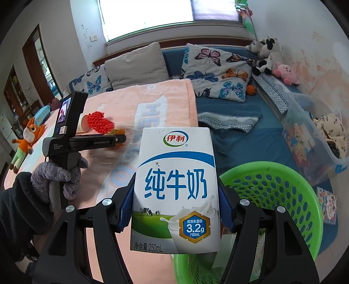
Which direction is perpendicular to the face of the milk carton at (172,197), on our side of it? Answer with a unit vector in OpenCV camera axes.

(-0.03, -0.56, -0.83)

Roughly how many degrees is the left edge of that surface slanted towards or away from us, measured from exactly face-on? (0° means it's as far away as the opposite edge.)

3 deg away

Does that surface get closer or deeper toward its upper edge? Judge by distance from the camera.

deeper

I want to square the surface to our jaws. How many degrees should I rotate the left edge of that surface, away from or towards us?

turn it 2 deg towards us

